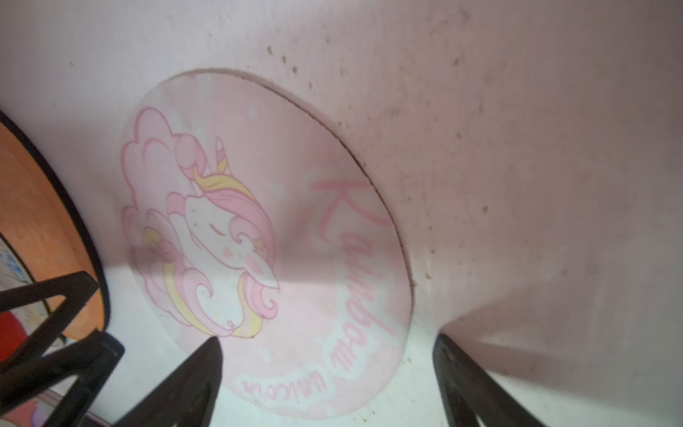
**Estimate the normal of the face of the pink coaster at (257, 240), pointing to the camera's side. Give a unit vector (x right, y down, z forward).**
[-0.34, 0.33, -0.88]

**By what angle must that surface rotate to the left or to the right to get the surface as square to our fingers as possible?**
turn it 21° right

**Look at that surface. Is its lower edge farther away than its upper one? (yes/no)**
yes

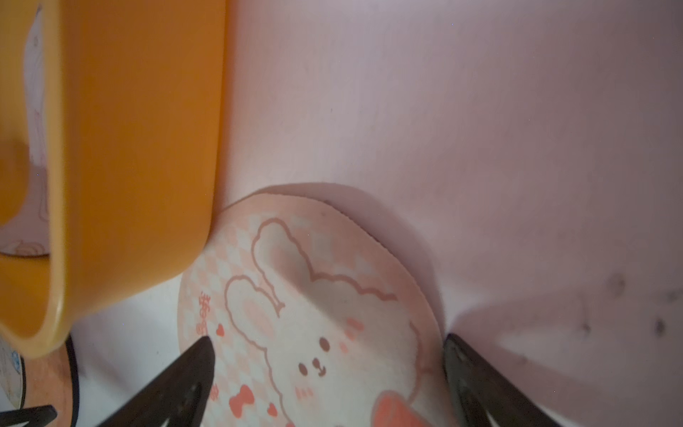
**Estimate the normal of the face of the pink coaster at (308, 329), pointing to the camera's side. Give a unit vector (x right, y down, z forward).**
[-0.39, 0.12, -0.91]

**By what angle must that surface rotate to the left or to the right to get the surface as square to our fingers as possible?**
turn it 26° right

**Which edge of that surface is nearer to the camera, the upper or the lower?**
upper

